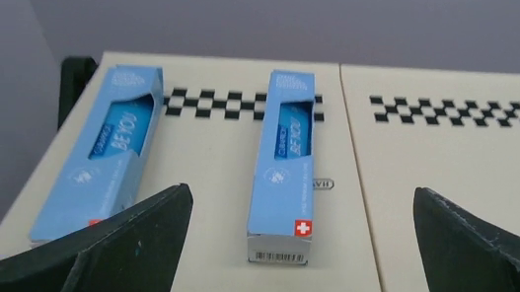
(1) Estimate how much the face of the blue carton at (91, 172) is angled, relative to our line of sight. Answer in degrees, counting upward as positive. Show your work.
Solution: Normal (right, down, forward): (-0.03, -0.73, -0.69)
Result: 46
